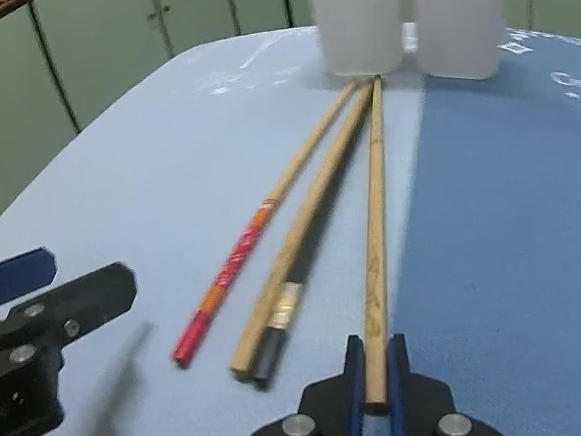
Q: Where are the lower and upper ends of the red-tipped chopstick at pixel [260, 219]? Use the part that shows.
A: [177, 365] and [356, 80]
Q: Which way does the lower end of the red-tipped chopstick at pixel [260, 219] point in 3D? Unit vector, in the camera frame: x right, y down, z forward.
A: [-0.37, 0.65, -0.66]
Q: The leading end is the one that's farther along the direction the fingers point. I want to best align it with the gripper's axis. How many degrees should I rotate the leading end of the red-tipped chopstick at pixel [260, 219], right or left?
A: turn it 16° left
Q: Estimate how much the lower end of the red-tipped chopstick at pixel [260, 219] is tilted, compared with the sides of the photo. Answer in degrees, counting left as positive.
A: 32
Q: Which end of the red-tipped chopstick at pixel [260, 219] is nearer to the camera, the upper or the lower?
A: the lower end
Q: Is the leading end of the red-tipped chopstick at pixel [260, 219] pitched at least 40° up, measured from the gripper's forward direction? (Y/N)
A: N
